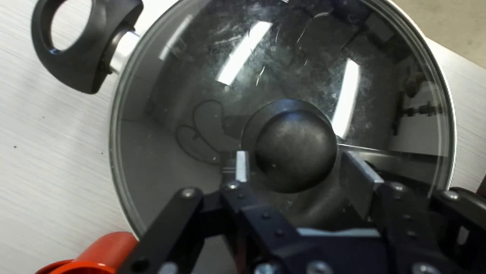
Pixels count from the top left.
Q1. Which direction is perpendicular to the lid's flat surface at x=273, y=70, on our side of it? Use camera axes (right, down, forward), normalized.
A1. x=0.03, y=0.13, z=-0.99

